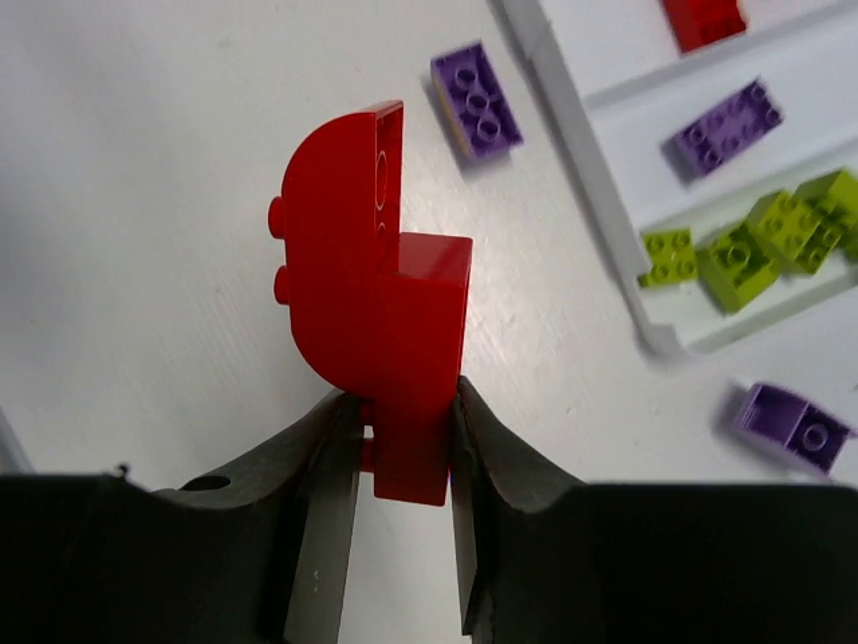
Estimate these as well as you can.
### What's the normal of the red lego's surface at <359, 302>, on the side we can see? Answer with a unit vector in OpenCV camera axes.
[-0.13, 0.41, -0.90]

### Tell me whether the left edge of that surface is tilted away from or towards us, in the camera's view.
away

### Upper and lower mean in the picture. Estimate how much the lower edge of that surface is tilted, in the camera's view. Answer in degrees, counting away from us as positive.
23

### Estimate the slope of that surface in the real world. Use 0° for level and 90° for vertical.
29°

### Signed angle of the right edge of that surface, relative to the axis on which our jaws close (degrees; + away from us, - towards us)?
-7

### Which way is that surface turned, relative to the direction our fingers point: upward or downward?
up

